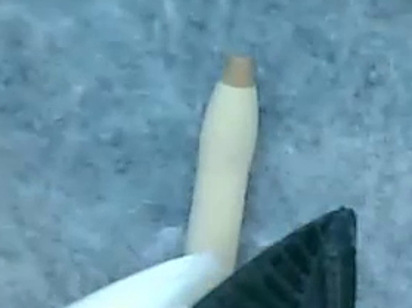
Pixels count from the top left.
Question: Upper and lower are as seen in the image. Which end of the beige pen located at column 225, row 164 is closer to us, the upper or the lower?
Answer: upper

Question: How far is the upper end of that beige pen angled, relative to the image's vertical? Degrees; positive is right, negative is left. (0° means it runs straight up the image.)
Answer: 9

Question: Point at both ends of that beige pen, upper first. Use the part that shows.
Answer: column 241, row 56 and column 207, row 276

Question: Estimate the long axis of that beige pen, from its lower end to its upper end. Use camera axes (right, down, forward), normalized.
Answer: [0.11, -0.88, -0.46]

